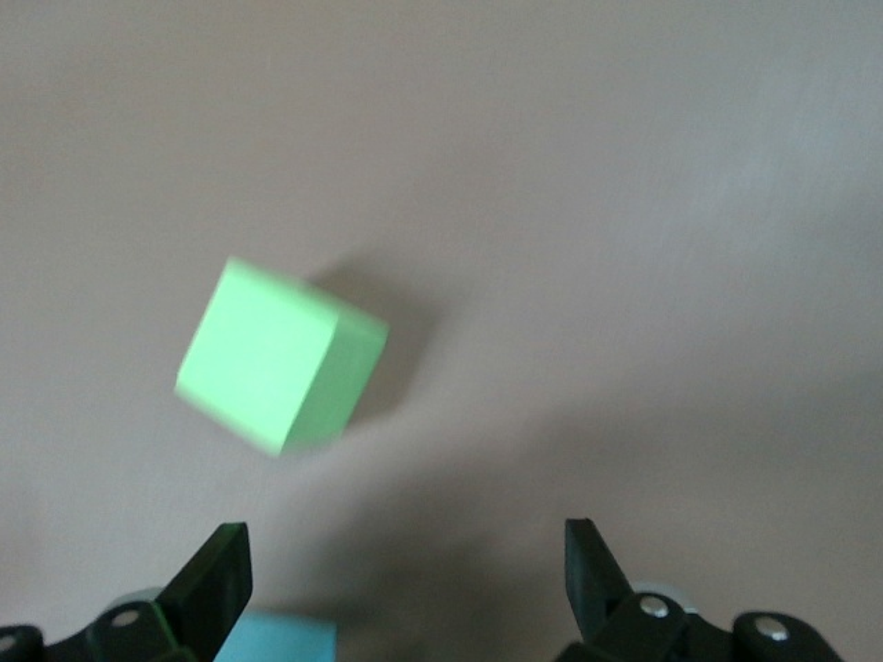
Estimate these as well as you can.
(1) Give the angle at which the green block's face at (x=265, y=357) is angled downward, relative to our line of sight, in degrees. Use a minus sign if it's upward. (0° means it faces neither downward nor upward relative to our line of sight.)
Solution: -3
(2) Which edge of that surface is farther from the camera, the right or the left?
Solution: The left edge
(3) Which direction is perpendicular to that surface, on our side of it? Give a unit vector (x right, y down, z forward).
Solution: (-0.28, -0.08, -0.96)
